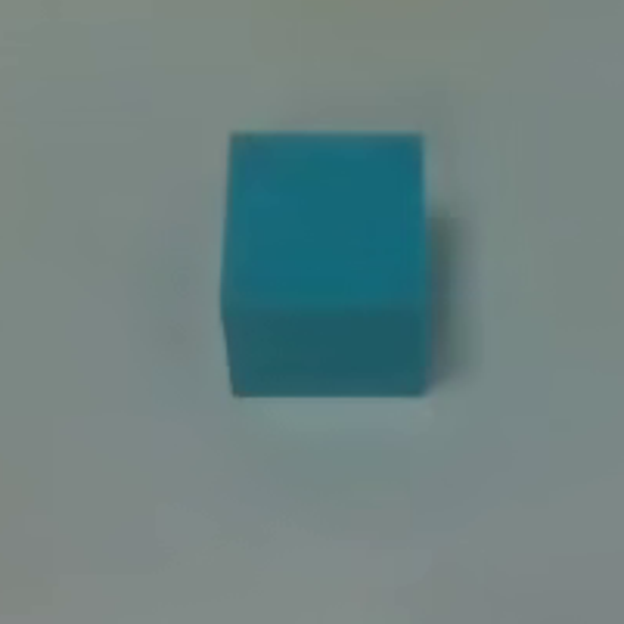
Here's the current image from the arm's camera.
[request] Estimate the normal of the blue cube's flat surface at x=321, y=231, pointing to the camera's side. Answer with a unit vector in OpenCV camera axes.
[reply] x=0.01, y=-0.46, z=-0.89
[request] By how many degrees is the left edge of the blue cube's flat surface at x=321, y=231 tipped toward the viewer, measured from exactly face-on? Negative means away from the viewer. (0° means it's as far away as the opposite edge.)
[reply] 1
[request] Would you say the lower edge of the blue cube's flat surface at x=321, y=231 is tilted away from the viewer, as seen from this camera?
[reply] No.
